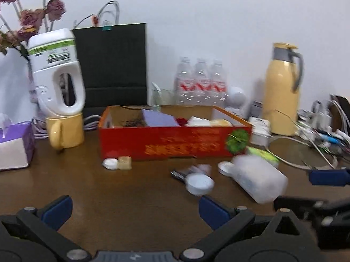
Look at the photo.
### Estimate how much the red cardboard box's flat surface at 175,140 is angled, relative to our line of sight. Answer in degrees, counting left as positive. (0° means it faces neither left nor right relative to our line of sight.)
-13

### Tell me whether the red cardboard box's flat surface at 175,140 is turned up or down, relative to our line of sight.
Down

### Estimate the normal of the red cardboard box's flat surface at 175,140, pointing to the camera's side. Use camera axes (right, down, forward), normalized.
x=0.21, y=0.35, z=-0.91

